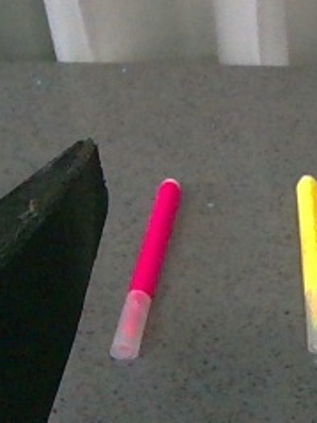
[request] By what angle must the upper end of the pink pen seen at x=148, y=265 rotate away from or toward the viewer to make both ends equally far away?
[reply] turn it 41 degrees toward the viewer
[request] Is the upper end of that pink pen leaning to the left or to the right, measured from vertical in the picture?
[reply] to the right
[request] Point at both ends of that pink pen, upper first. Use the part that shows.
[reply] x=172, y=179 and x=121, y=360
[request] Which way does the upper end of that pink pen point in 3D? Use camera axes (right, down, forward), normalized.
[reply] (0.19, -0.69, 0.69)
